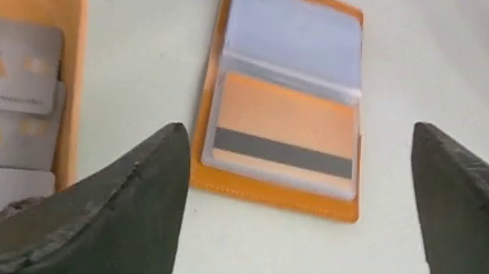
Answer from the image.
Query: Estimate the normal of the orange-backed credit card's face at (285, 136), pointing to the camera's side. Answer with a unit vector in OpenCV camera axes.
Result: [0.34, -0.32, -0.88]
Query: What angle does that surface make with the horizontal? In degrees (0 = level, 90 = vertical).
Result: 2 degrees
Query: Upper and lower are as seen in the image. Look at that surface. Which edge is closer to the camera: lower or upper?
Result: the lower edge
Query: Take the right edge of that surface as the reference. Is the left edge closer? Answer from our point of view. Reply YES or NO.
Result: YES
